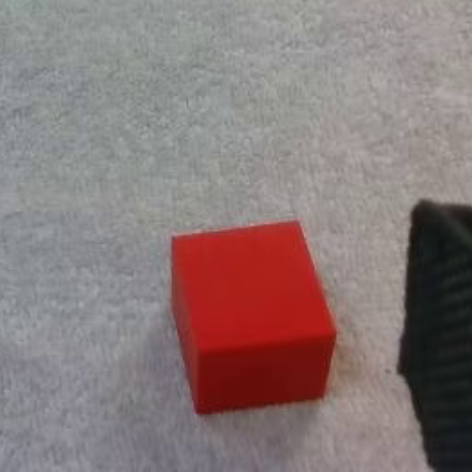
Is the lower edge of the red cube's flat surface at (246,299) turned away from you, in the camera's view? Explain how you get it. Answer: Normal (right, down, forward): [0.03, -0.55, -0.84]
Result: no
